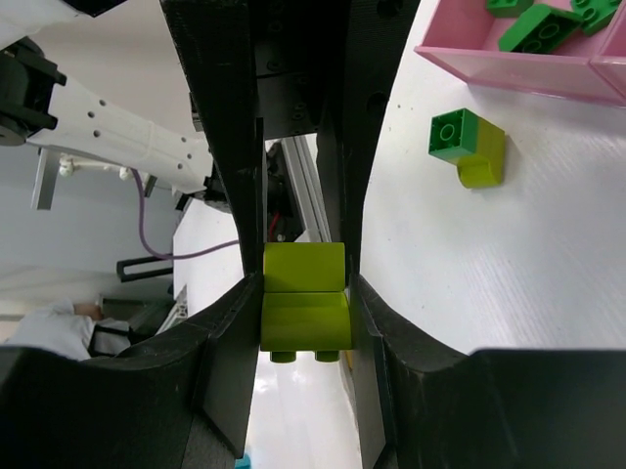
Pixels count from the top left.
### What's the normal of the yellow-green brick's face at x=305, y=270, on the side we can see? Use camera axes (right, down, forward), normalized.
[0.04, -0.20, -0.98]

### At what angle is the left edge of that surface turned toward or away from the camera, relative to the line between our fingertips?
4° toward

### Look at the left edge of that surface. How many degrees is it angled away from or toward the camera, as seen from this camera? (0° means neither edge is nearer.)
2° toward

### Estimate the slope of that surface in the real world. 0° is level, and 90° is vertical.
58°

